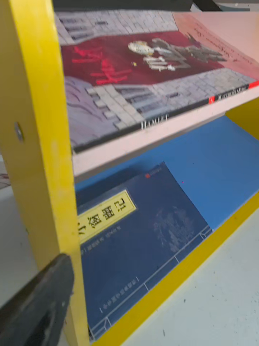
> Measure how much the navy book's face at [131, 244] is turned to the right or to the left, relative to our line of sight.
11 degrees to the right
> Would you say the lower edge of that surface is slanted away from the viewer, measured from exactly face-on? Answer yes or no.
no
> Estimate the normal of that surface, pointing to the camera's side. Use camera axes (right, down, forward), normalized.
x=0.19, y=-0.49, z=-0.85
